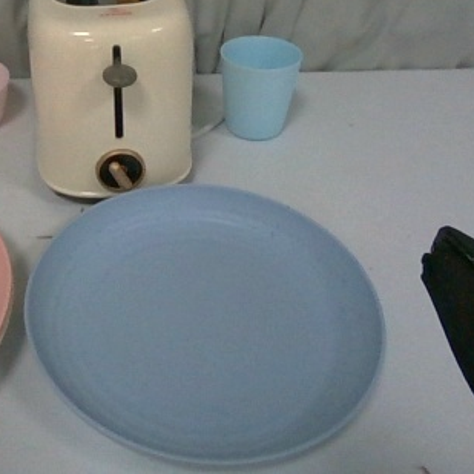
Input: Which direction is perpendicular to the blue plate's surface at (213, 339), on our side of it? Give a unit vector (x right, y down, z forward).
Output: [0.09, -0.74, -0.66]
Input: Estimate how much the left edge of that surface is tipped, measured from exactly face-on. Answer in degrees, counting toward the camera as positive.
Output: 6
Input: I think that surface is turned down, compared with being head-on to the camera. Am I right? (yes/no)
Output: No
